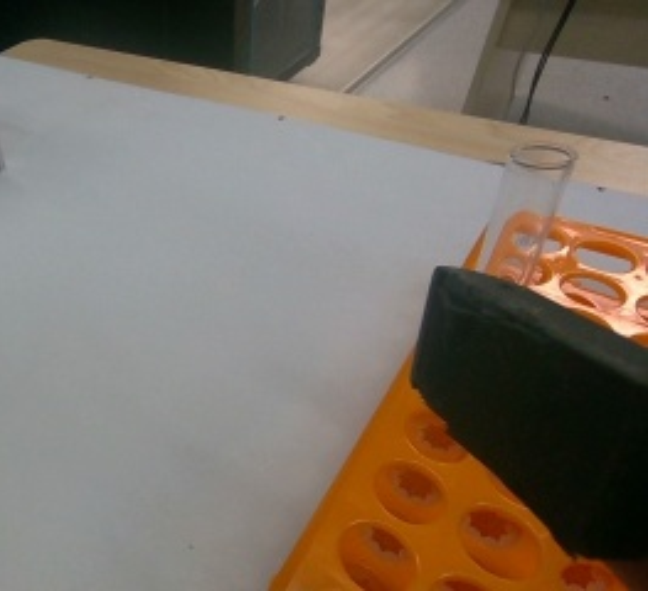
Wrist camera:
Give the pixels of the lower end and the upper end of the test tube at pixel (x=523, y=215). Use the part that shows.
(x=503, y=280) and (x=545, y=145)

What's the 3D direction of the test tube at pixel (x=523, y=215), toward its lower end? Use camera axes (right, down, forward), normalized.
[-0.03, 0.76, 0.65]

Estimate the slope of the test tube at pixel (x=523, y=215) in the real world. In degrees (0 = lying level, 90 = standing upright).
83 degrees

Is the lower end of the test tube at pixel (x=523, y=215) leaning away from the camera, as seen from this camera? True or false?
true

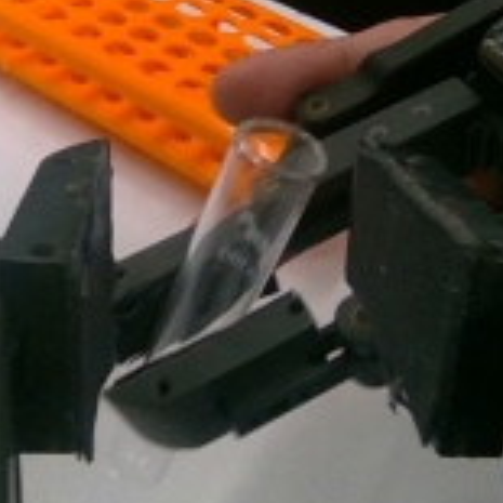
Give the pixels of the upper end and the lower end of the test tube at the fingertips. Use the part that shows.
(x=304, y=131) and (x=161, y=364)

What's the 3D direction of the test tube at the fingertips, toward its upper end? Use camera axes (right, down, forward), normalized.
[0.42, -0.66, -0.62]

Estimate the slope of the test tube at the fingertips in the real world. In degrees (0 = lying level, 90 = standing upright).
80 degrees

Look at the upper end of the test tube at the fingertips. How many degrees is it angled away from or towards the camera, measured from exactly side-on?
41 degrees towards the camera

